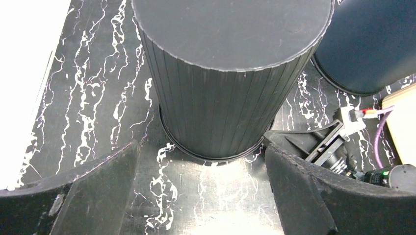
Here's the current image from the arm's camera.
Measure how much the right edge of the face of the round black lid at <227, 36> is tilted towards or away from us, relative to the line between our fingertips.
1° towards

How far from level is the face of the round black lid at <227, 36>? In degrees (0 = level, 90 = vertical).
10°

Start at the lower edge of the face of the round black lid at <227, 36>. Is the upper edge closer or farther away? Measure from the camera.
Farther away

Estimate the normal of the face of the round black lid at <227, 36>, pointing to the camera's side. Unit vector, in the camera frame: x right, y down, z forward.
(-0.01, -0.29, -0.96)

